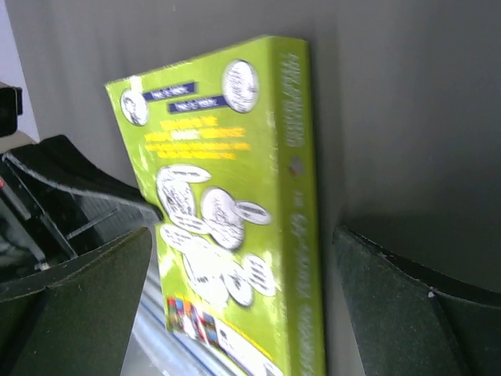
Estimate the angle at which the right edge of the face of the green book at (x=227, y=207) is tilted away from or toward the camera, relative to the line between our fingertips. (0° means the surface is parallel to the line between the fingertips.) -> Toward the camera by 45°
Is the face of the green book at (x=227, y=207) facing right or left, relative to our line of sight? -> Left
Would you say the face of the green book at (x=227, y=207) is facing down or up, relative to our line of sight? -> Down
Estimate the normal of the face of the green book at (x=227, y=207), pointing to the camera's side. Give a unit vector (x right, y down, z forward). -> [-0.70, 0.24, -0.67]
